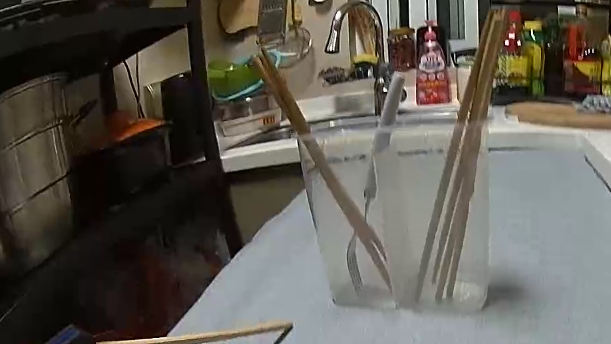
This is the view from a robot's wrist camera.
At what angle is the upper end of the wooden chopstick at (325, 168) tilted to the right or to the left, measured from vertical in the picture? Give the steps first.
Ends: upper (259, 52); lower (396, 283)
Result: 31° left.

